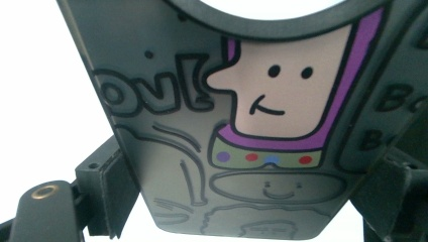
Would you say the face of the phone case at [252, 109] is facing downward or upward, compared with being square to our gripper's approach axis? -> down
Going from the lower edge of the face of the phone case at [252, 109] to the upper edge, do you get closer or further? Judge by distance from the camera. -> closer
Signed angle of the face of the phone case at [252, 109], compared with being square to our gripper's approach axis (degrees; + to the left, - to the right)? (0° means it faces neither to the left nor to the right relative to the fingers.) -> 4
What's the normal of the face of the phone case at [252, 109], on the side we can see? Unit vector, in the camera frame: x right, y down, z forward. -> (-0.07, 0.68, -0.73)
